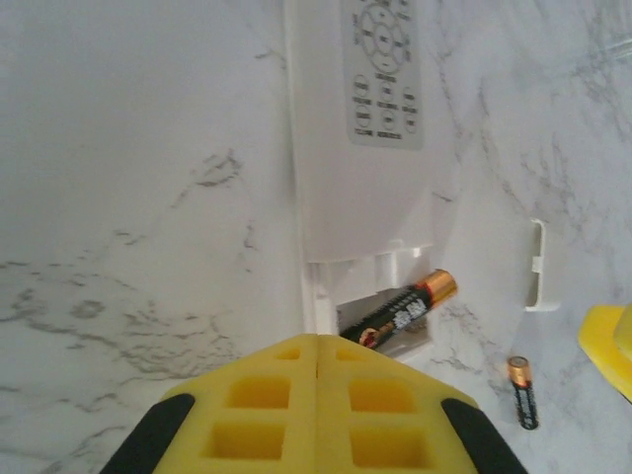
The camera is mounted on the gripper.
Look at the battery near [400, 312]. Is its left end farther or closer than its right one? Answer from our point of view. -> closer
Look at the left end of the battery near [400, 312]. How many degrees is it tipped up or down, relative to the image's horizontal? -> down by 35°
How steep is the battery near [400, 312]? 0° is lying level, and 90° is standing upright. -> 8°
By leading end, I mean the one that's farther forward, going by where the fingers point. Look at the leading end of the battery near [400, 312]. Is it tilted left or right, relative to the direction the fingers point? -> right
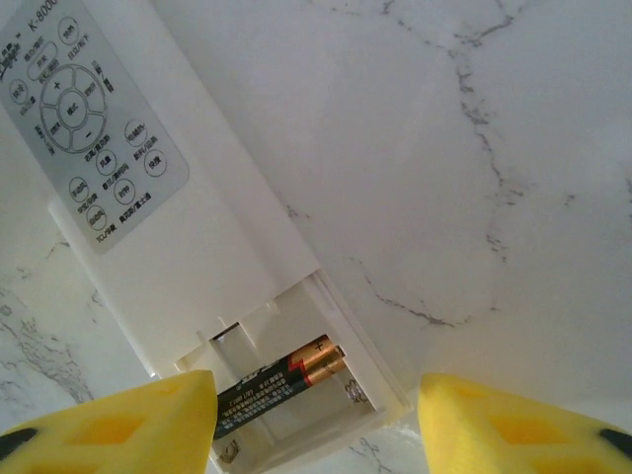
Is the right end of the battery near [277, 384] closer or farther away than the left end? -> closer
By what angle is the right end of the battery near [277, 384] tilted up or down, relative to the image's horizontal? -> up by 30°
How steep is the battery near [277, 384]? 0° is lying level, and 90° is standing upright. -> 1°
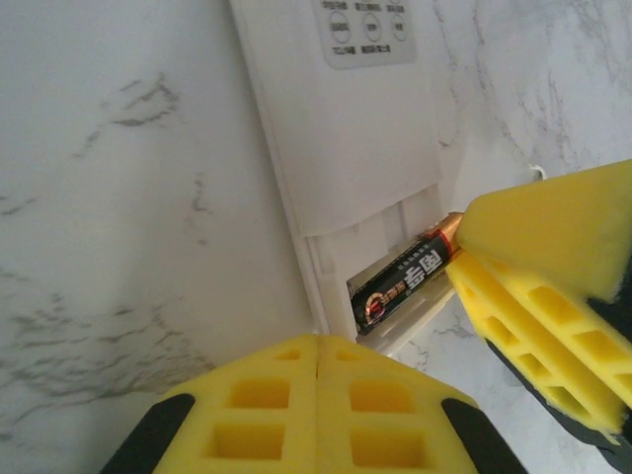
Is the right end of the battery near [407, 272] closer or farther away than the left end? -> farther away
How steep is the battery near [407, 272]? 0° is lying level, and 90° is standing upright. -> 15°
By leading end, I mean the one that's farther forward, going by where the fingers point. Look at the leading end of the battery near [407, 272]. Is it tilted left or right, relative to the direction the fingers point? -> right
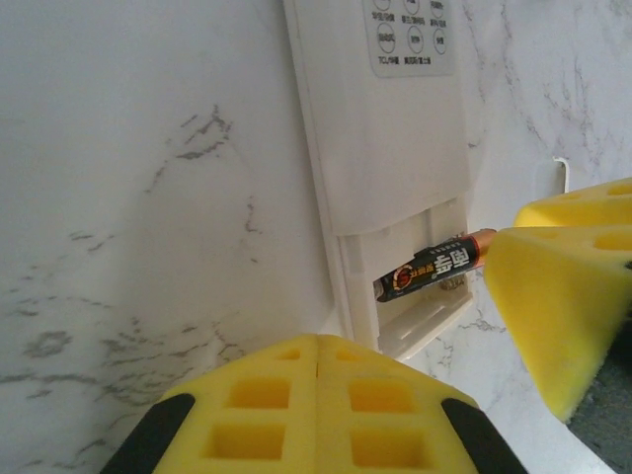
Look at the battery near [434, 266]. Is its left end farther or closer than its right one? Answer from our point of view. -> closer
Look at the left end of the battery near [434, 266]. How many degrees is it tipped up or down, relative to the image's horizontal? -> down by 24°
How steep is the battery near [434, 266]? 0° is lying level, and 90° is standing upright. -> 18°
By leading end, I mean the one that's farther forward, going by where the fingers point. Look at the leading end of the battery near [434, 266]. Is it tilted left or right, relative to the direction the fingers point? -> right
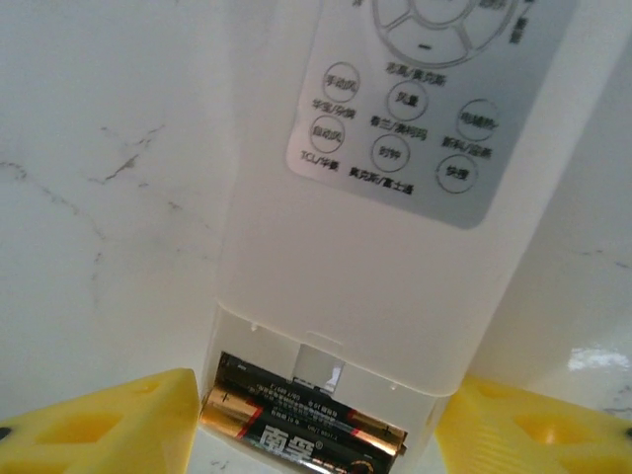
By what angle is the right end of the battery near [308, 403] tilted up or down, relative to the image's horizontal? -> down by 23°
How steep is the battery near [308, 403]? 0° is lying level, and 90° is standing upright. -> 0°
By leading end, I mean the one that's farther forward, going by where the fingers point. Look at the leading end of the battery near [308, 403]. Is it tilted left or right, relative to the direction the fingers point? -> left
